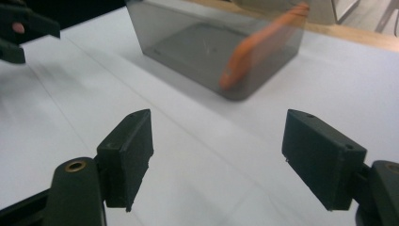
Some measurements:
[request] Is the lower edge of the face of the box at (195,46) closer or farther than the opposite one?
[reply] Farther
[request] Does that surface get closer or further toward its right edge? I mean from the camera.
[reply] Closer
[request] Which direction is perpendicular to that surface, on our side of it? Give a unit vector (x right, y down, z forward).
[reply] [-0.69, 0.60, -0.40]
